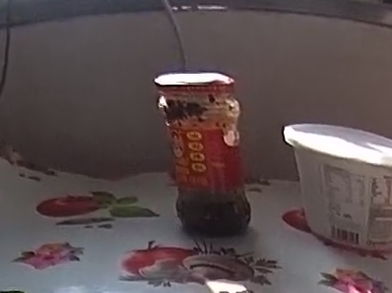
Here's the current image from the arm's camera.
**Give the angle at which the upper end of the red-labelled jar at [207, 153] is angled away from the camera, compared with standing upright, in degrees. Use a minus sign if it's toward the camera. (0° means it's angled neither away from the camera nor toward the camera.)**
0

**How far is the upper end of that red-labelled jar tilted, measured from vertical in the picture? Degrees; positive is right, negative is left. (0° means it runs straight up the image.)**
-6

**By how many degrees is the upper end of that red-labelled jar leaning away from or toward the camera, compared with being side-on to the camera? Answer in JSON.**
{"direction": "toward", "degrees": 14}

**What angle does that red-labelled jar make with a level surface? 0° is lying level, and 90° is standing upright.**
88°

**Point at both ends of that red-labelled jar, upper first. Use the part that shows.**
[196, 72] and [214, 235]

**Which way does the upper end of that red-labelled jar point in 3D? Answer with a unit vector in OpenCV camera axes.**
x=-0.04, y=-0.97, z=-0.22

